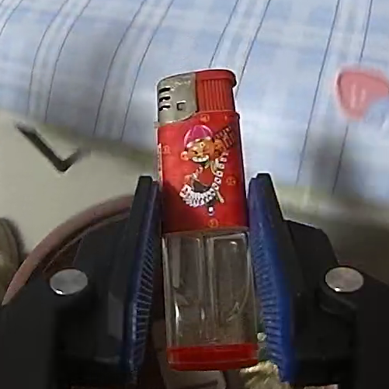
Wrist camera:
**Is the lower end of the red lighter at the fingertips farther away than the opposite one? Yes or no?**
no

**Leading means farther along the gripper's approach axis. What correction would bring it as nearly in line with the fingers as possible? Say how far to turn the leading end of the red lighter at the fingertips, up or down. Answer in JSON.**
{"turn": "down", "degrees": 49}

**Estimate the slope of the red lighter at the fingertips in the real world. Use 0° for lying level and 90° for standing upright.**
9 deg

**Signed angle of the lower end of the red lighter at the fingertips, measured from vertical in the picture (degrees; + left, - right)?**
-3

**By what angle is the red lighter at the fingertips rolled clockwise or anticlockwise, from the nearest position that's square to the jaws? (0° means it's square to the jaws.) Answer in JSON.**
{"direction": "anticlockwise", "degrees": 4}

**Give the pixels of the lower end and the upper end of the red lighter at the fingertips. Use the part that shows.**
213,370 and 198,70

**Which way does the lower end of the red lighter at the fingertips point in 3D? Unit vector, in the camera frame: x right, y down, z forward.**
(0.04, 0.98, -0.21)

